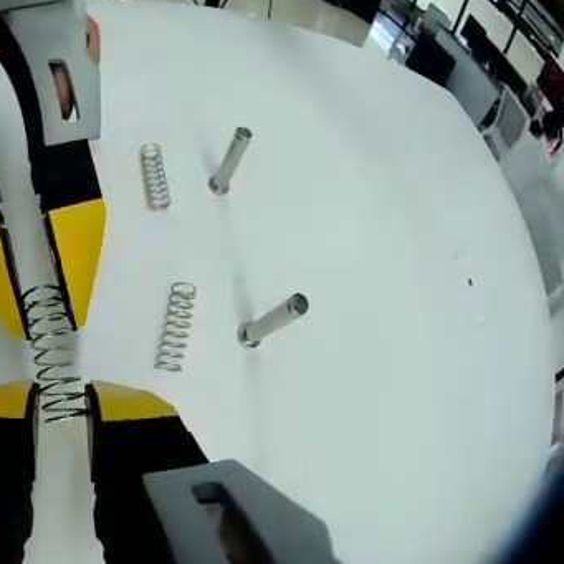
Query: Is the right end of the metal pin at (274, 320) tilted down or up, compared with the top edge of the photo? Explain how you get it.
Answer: Ends: right (307, 299); left (240, 340)
Result: up
